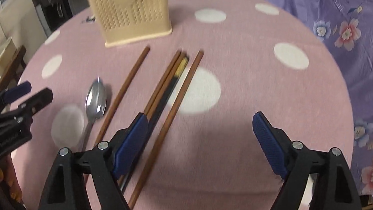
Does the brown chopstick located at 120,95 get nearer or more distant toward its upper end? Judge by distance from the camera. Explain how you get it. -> Ends: upper 149,46; lower 96,145
Axis, lower to upper (right, down, forward): [0.23, -0.85, 0.48]
Result: More distant.
